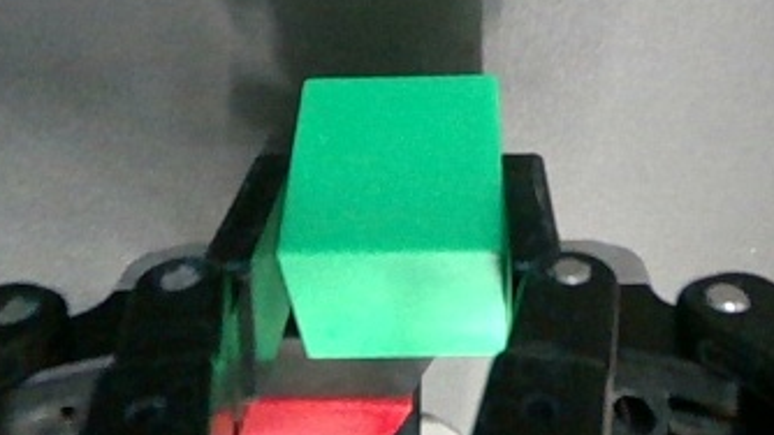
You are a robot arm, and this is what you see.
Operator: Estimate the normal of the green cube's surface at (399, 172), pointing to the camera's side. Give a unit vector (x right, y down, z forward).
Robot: x=-0.06, y=-0.53, z=-0.85
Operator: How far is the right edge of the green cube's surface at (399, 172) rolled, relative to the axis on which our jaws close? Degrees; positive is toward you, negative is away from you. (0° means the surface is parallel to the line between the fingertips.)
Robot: -1
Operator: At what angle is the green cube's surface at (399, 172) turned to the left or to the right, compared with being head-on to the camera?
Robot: Left by 4 degrees.
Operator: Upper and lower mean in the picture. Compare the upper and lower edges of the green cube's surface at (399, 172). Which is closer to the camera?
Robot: Lower.
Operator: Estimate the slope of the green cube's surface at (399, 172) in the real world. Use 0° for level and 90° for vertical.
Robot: 89 degrees.
